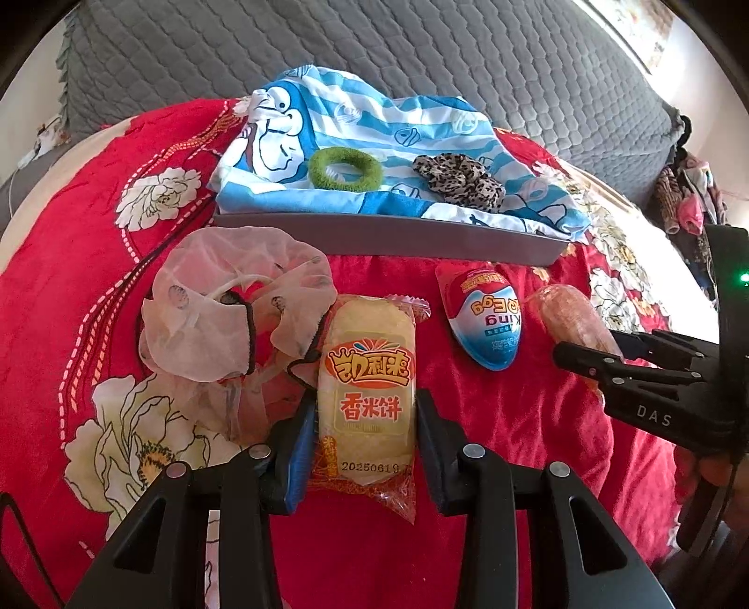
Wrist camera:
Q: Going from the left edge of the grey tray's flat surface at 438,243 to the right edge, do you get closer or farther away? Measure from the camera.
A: Farther away
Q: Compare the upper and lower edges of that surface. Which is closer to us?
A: The upper edge
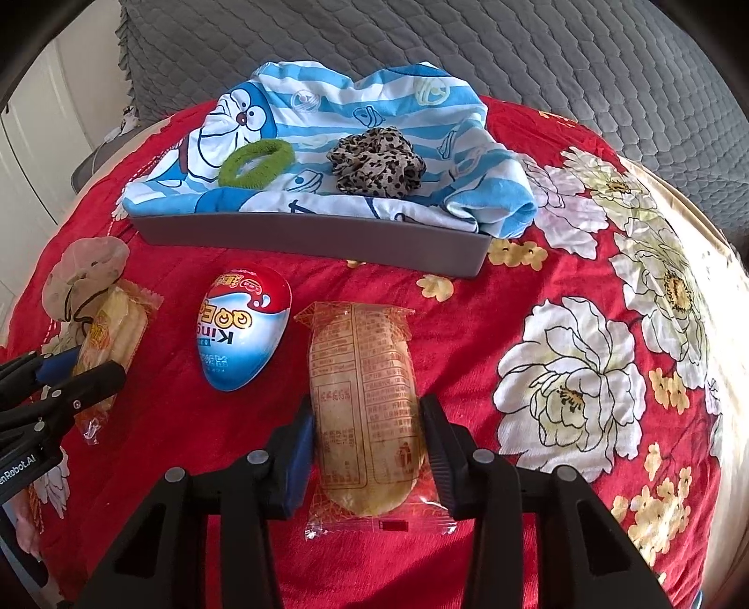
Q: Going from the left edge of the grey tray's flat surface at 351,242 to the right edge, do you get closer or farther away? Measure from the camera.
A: Closer
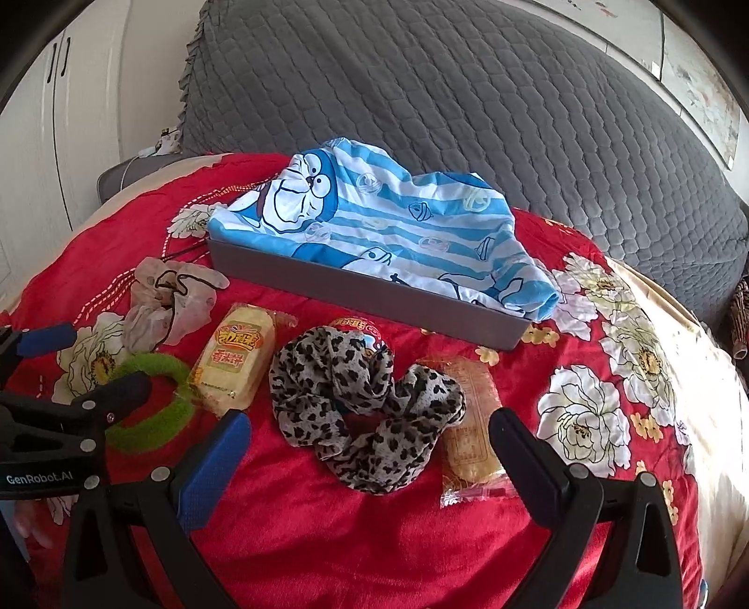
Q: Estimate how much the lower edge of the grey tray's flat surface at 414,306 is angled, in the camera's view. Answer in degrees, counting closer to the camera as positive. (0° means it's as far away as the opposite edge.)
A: -36
